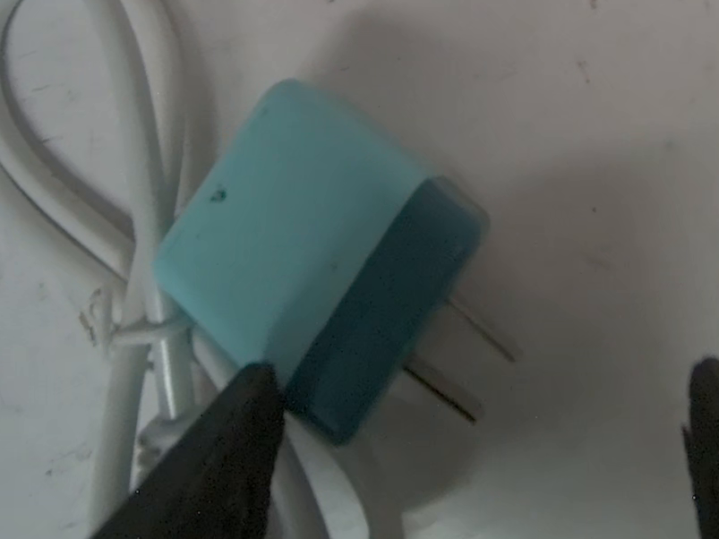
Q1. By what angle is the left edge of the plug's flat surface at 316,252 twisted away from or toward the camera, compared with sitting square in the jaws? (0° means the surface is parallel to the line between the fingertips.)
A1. 4° away.

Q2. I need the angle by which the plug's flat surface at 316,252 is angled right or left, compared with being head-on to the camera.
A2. 19° left.

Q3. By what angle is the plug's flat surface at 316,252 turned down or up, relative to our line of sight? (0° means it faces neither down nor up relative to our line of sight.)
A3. 5° down.

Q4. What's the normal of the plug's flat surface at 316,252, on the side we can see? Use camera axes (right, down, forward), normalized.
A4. x=-0.26, y=0.11, z=-0.96

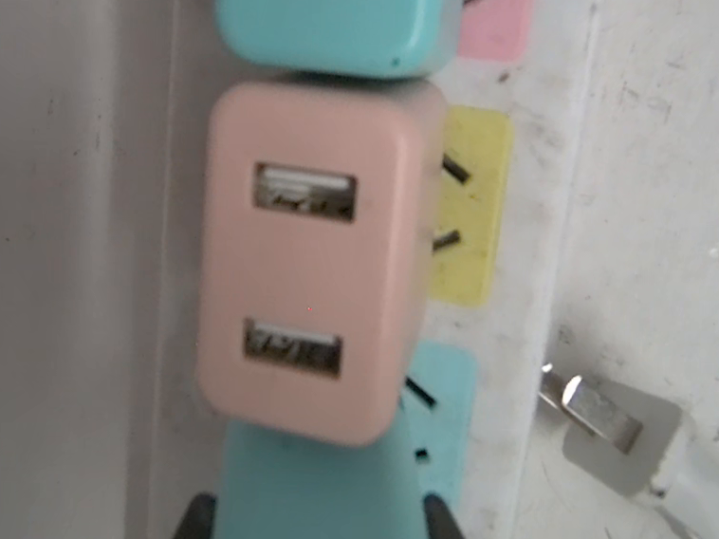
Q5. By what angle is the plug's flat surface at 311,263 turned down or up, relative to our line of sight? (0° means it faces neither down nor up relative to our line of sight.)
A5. 17° down.

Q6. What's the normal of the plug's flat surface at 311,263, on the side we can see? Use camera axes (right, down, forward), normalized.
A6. x=-0.18, y=0.29, z=-0.94

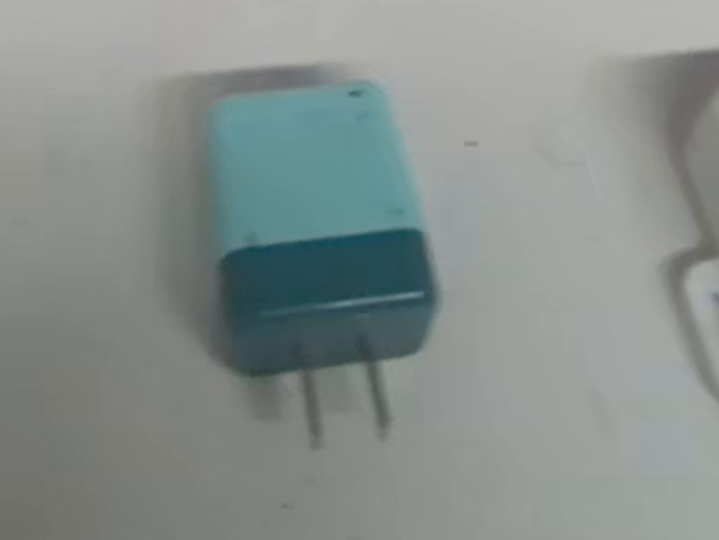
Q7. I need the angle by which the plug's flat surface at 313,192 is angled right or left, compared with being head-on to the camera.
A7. 3° right.

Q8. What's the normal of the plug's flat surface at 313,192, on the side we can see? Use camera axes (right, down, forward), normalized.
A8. x=0.08, y=-0.41, z=-0.91

